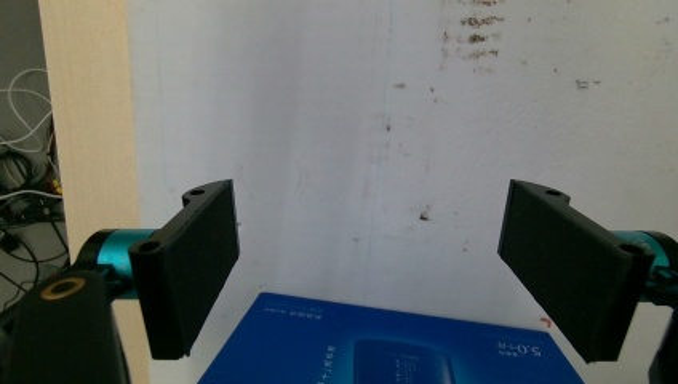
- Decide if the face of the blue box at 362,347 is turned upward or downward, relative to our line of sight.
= Upward.
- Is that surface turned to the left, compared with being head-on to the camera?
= No.
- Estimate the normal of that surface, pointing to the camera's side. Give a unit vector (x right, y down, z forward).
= [0.09, -0.97, -0.23]
